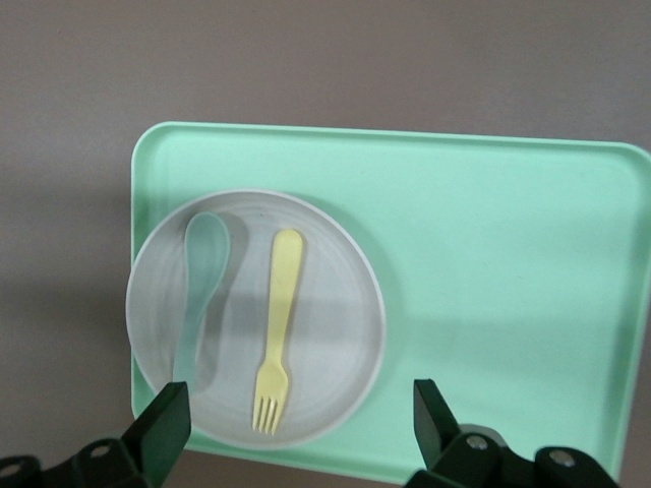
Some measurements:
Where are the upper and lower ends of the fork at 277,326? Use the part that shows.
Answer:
290,229 and 263,433
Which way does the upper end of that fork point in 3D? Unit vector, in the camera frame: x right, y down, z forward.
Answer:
[0.14, -0.98, -0.13]
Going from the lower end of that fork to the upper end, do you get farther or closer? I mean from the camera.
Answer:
Closer
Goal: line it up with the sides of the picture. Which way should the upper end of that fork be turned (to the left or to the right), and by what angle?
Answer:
Turn it to the left by 8°
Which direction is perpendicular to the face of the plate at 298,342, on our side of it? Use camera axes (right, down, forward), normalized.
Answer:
[-0.11, 0.11, -0.99]
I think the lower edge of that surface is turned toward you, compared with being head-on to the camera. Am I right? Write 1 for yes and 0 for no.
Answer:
0
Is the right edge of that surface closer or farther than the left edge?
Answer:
Closer
